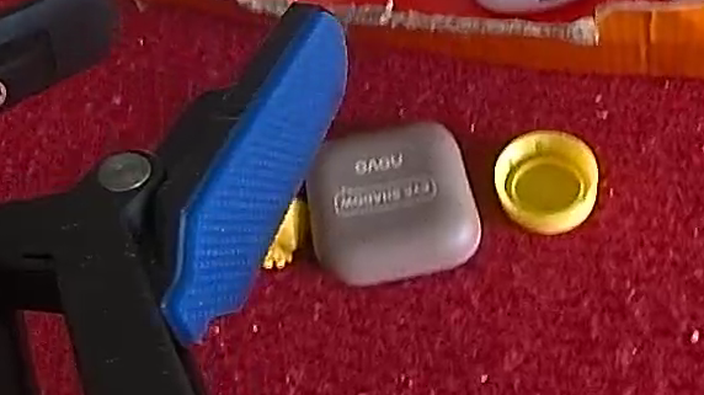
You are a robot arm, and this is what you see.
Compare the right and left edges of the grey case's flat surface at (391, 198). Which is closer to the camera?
The right edge

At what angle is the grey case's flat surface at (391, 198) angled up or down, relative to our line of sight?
Up by 29°

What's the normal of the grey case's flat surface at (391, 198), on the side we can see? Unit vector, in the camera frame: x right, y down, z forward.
[-0.24, -0.48, -0.84]

